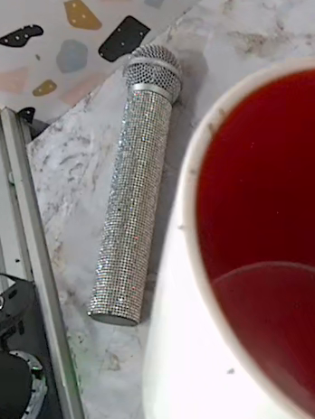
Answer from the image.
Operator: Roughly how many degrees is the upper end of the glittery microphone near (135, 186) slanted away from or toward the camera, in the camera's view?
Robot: Away by 22 degrees.
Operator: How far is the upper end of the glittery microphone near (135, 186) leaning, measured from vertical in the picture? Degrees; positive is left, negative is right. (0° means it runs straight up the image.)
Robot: -9
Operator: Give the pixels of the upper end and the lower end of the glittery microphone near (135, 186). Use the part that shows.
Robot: (158, 45) and (113, 323)
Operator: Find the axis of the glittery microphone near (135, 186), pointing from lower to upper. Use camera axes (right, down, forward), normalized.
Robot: (0.16, -0.93, 0.34)
